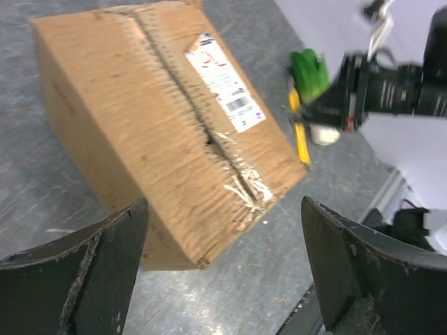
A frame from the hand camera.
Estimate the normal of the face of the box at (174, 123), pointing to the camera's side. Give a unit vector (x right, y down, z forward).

[0.48, -0.31, -0.82]

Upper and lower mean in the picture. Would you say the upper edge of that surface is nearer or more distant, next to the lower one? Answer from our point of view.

More distant.

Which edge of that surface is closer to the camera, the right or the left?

The left edge.

